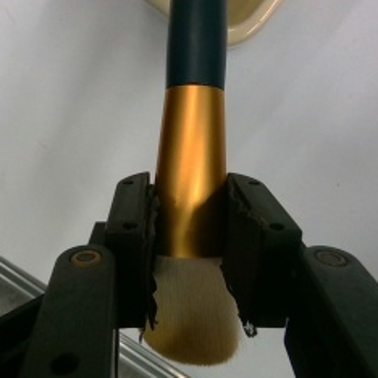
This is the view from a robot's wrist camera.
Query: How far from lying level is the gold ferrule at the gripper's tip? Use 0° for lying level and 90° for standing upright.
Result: 24°.
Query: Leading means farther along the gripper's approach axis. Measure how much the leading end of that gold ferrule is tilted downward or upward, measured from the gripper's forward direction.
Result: 69° up.
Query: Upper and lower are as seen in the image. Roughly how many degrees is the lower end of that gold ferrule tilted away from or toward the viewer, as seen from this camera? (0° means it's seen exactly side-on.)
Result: 8° toward.
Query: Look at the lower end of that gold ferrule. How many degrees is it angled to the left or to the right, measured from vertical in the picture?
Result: 2° left.
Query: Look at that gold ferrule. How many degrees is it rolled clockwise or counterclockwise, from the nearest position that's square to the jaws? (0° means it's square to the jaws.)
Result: 3° CW.
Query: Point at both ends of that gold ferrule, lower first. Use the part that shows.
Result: (x=187, y=258) and (x=194, y=86)
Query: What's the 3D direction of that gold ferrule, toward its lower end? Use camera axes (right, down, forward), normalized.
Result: (-0.04, 1.00, -0.08)
